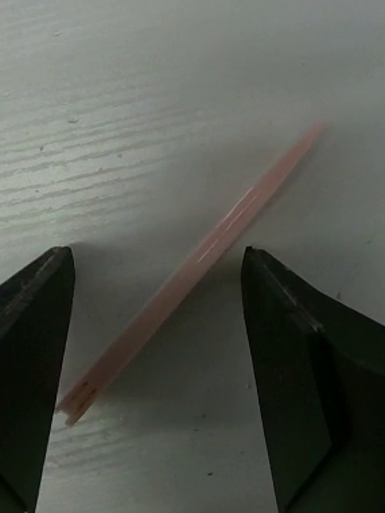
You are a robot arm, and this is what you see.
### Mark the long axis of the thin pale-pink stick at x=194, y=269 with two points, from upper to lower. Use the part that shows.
x=321, y=124 and x=62, y=419

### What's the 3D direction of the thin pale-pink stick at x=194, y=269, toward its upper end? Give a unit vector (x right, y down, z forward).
[0.66, -0.75, -0.07]

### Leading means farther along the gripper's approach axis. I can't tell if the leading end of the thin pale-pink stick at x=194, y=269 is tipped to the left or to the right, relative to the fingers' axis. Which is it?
to the right

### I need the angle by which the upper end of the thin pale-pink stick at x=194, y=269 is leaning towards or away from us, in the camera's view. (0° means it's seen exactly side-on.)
6° towards us

